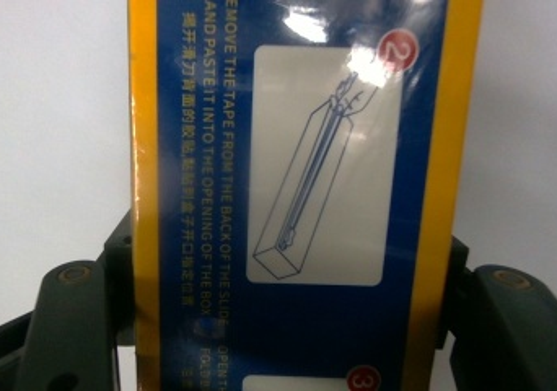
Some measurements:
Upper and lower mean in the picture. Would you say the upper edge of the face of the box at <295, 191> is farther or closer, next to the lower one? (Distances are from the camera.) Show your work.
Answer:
Normal (right, down, forward): x=0.08, y=0.17, z=-0.98
Result: closer
